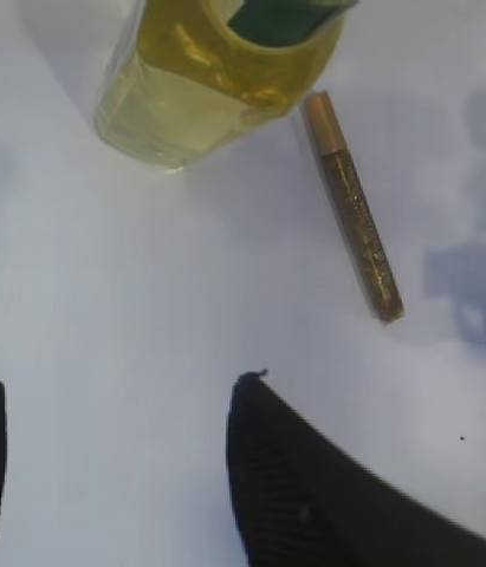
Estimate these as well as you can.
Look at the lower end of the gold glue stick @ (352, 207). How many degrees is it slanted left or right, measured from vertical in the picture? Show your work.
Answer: Ends: lower (394, 321); upper (313, 95)
Result: 20° right.
